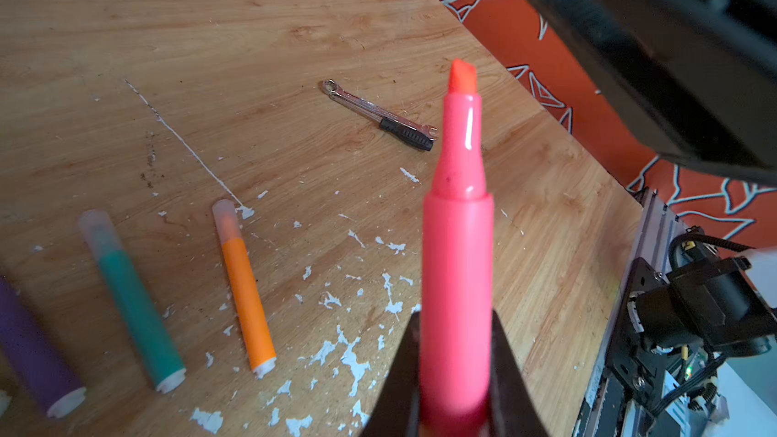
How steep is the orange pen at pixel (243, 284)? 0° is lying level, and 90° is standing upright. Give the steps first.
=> Ends: upper (221, 200); lower (266, 375)
Axis, lower to upper (right, down, forward): x=-0.43, y=-0.86, z=0.28
Up: x=0.29, y=-0.44, z=-0.85
Result: 1°
